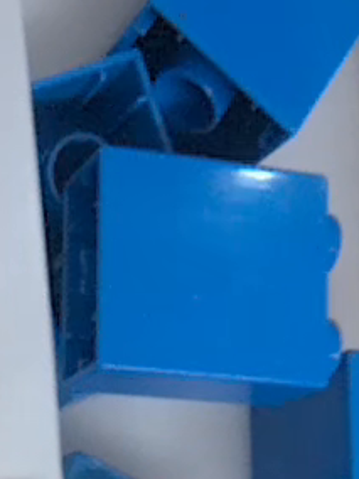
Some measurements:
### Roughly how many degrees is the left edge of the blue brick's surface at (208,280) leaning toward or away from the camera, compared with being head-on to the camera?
toward by 28°

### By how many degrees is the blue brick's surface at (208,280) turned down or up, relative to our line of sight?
up by 16°

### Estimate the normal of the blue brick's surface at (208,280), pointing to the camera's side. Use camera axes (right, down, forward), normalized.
x=0.43, y=-0.28, z=-0.86

